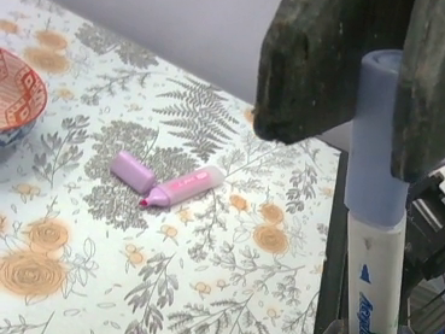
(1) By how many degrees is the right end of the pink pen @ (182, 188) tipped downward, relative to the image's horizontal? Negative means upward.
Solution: -22
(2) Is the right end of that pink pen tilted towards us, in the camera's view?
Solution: no
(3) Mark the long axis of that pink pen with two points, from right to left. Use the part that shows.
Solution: (222, 171) and (140, 205)
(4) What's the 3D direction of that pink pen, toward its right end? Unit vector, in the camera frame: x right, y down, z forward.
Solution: (0.69, -0.30, 0.66)
